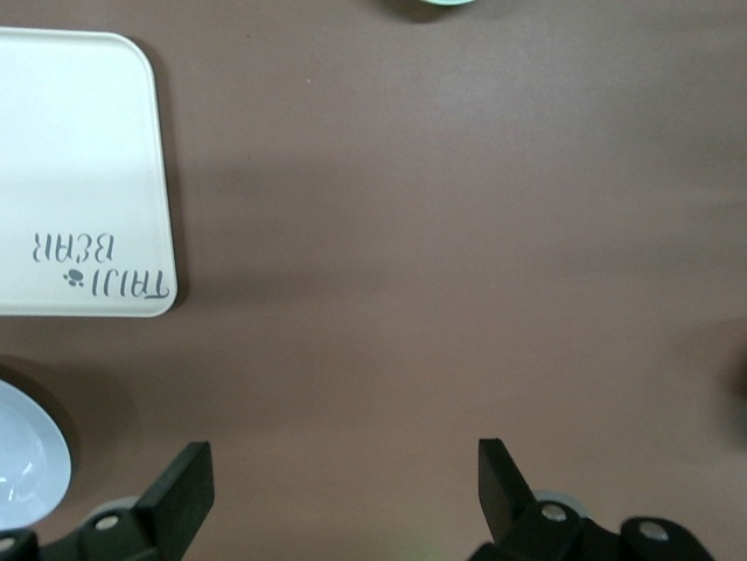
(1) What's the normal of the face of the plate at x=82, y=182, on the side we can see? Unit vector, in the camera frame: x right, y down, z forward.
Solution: (0.01, 0.32, -0.95)
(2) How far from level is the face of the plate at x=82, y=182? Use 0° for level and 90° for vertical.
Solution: 1°
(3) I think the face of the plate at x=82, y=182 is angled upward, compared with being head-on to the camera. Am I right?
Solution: no
